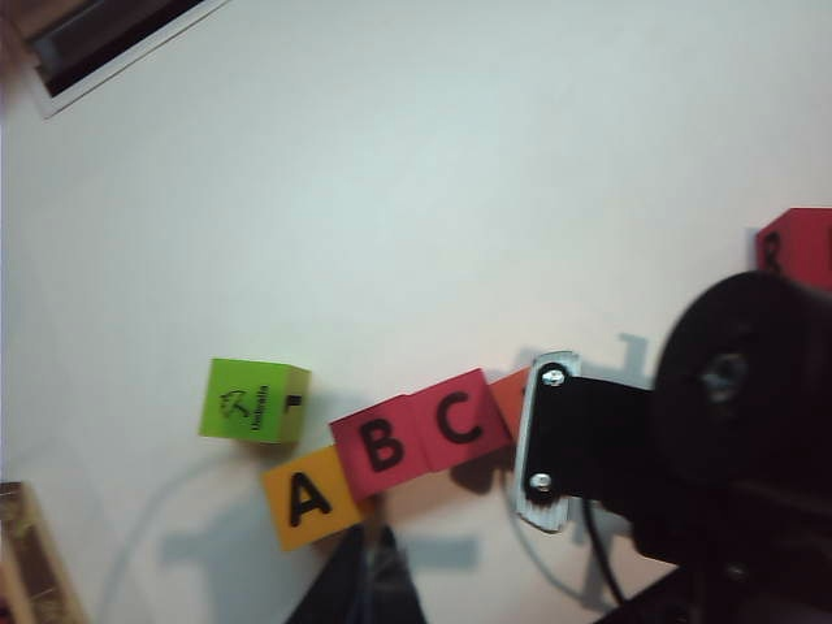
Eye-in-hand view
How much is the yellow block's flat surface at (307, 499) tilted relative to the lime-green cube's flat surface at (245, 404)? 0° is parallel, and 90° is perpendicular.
1°
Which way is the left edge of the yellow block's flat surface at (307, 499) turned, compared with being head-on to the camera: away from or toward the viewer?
Away
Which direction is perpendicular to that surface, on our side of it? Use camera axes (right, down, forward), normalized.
x=-0.13, y=-0.21, z=-0.97
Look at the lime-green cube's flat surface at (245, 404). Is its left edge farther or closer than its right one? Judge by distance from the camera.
Farther
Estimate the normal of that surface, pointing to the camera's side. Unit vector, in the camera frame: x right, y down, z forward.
x=-0.12, y=-0.20, z=-0.97
